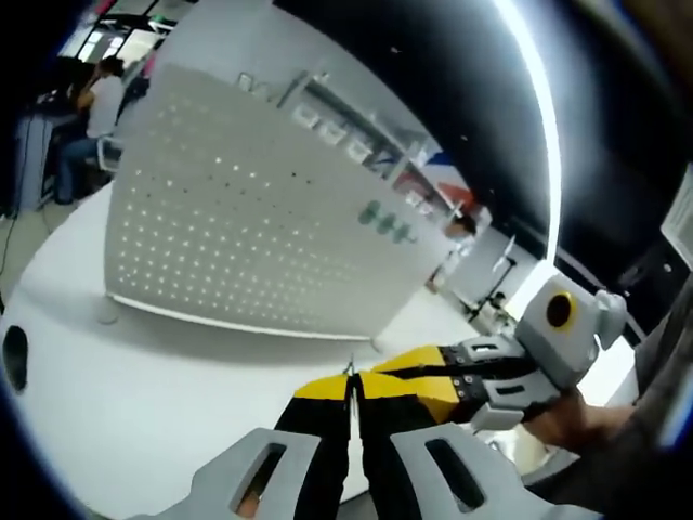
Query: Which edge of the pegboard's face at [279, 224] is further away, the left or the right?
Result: the right edge
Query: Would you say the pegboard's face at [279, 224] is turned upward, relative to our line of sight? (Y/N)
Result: N
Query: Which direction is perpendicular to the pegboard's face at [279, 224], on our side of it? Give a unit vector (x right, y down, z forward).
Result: x=0.44, y=0.56, z=-0.71
